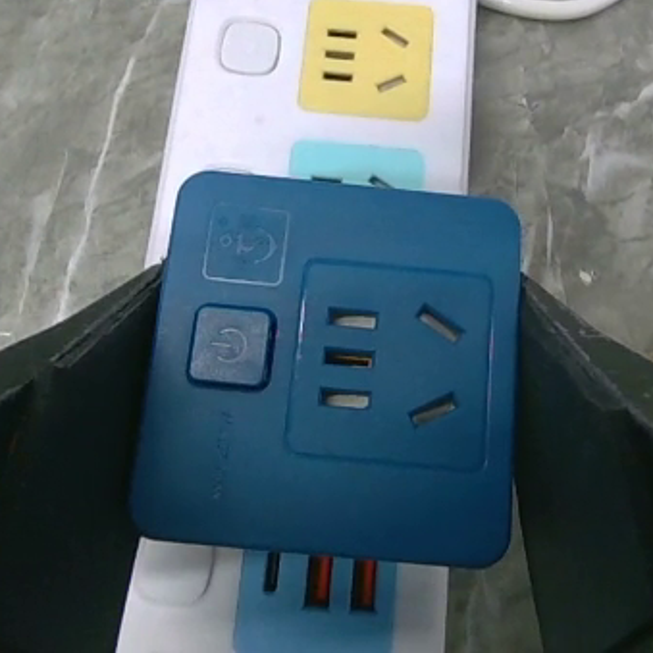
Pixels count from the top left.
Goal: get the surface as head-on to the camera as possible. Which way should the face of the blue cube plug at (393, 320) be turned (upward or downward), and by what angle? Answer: turn it down by 9 degrees
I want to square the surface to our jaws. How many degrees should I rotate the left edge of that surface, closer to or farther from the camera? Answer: turn it farther from the camera by 2 degrees
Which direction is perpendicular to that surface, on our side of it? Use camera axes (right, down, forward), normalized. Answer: [-0.02, -0.14, -0.99]
